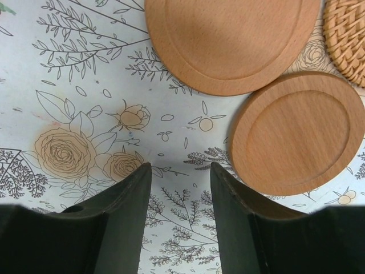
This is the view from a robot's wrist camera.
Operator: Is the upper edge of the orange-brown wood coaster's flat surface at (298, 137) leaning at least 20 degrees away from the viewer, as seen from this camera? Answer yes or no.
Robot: No.
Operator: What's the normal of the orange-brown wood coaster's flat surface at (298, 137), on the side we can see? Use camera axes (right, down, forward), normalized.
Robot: [0.04, 0.43, -0.90]
